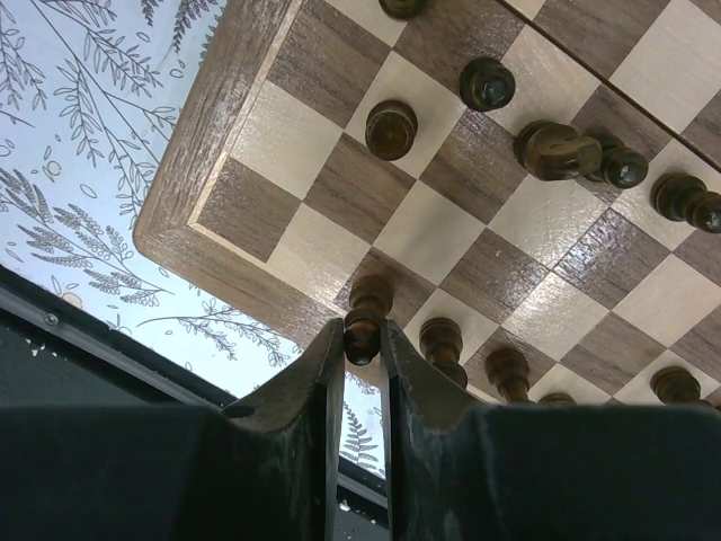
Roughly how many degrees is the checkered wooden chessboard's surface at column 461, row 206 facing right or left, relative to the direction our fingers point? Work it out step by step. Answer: Normal (right, down, forward): (-0.09, 0.41, -0.91)
Fingers: (0.00, -0.76, 0.65)
Result: 5 degrees left
